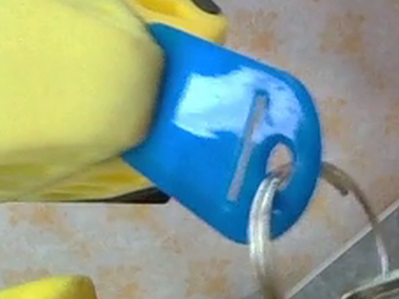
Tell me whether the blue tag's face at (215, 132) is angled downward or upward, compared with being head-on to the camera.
Up.
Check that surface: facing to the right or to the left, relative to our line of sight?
Left.
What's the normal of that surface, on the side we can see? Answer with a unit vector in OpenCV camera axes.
(-0.79, -0.08, -0.60)
